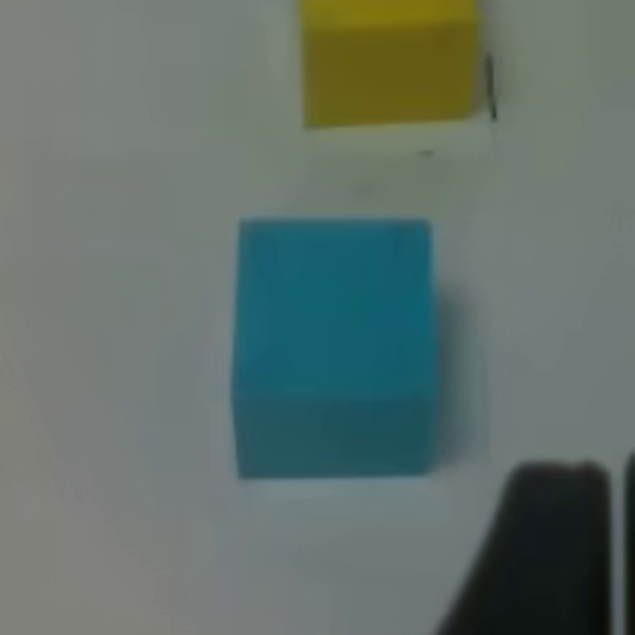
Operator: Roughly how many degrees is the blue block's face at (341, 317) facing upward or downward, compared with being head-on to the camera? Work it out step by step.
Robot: Normal (right, down, forward): (-0.04, -0.48, -0.87)
Result: upward by 29°
